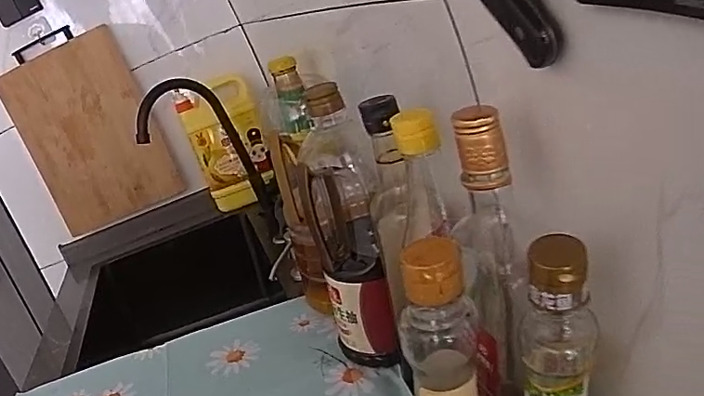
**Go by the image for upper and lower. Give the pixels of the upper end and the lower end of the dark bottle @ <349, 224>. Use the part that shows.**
<319, 83> and <365, 368>

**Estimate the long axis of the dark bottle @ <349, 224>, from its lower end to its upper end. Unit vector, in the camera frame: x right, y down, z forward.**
[-0.16, -0.98, -0.16]

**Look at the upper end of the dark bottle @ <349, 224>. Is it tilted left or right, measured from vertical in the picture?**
Left

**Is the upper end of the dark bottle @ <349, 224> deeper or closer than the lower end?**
Closer

